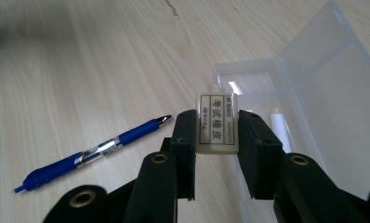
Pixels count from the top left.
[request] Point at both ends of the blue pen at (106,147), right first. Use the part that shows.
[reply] (171,117) and (14,189)
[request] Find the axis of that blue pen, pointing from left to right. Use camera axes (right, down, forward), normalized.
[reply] [0.90, -0.41, 0.15]
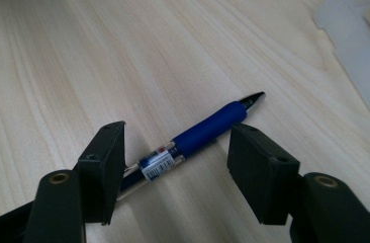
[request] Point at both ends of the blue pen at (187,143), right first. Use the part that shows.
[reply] (264,93) and (113,191)
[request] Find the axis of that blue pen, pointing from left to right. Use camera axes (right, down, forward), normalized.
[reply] [0.82, -0.53, 0.23]
